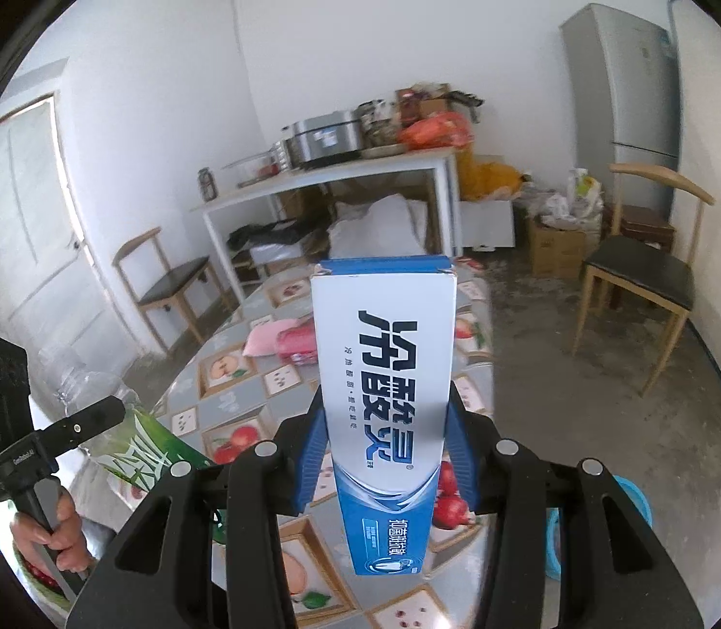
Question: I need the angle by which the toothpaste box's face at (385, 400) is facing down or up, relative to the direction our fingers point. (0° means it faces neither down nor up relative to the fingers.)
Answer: 0 degrees.

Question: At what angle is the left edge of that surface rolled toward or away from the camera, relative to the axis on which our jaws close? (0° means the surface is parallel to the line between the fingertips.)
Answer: Away from the camera by 1 degree.

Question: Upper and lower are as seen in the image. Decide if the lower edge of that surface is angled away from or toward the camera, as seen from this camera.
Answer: Away from the camera.

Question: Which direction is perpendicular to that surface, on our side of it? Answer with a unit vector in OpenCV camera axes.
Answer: x=-0.09, y=0.24, z=-0.97

